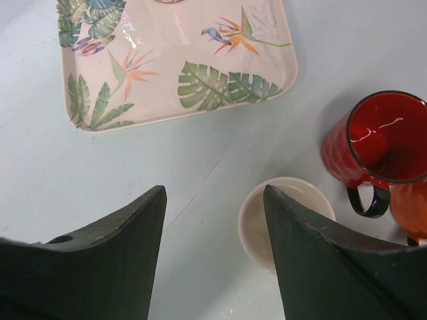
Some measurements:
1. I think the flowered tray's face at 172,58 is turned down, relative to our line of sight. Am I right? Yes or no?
No
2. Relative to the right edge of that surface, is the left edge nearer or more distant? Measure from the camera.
More distant
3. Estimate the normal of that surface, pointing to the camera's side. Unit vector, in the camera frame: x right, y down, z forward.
x=-0.08, y=-0.16, z=-0.98
